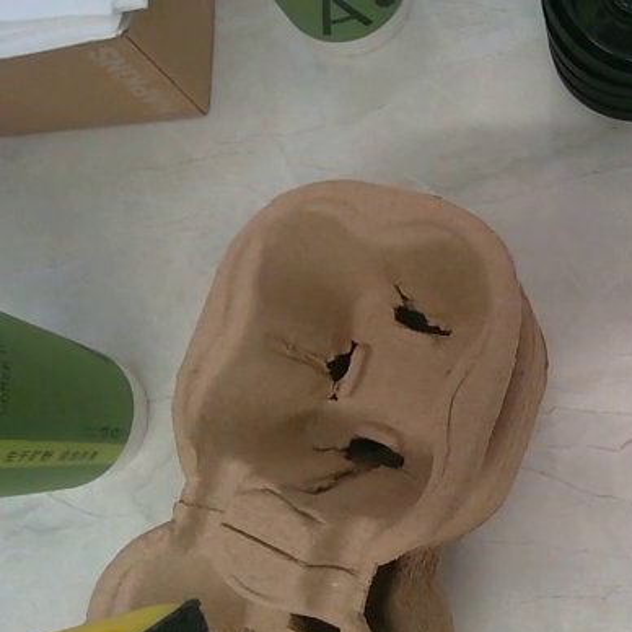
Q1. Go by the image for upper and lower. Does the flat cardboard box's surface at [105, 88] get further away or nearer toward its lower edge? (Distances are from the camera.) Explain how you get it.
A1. Normal (right, down, forward): (-0.01, 0.97, -0.26)
Result: Further away.

